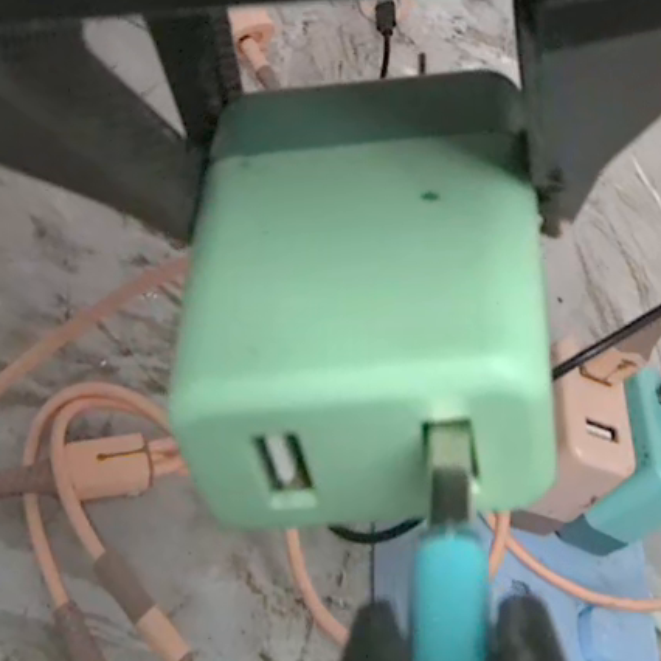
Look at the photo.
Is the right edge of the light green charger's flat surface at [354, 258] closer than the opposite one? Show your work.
Normal (right, down, forward): (-0.18, -0.60, -0.78)
Result: Yes
